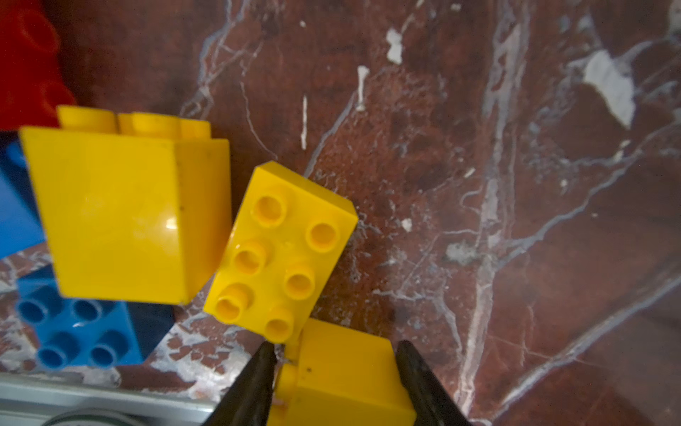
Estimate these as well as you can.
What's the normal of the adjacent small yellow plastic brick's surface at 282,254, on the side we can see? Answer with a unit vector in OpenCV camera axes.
(0.03, 0.27, -0.96)
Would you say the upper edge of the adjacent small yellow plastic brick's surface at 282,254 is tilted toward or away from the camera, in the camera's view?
Toward
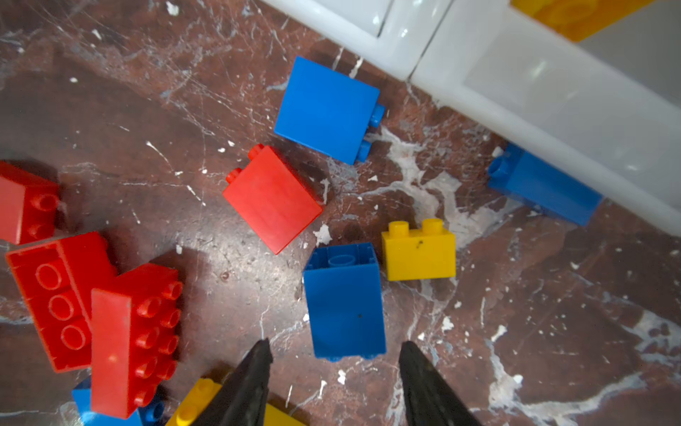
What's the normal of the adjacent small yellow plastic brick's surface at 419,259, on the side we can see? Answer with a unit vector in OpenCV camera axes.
(-0.05, 0.17, -0.98)
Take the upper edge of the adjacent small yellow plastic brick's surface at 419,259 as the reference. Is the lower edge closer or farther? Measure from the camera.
Farther
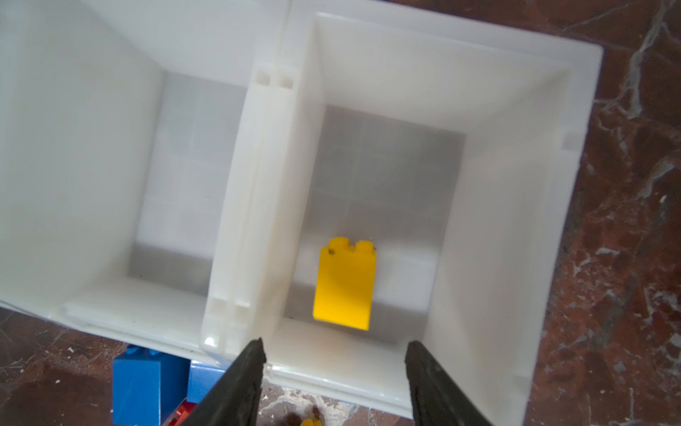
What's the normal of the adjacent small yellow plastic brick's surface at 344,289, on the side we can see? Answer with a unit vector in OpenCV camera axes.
(-0.01, -0.02, -1.00)
